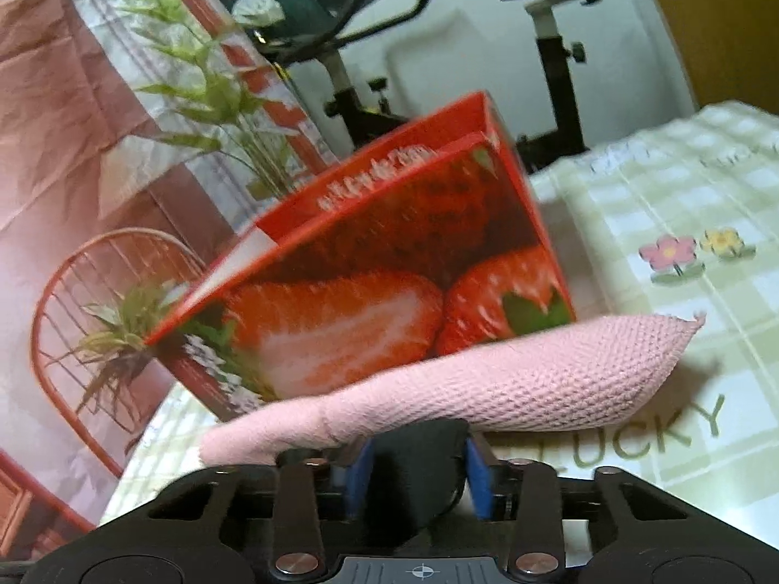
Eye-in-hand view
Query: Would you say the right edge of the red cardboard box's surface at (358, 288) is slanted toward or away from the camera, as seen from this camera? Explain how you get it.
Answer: Normal (right, down, forward): [-0.20, 0.56, -0.81]
Result: toward
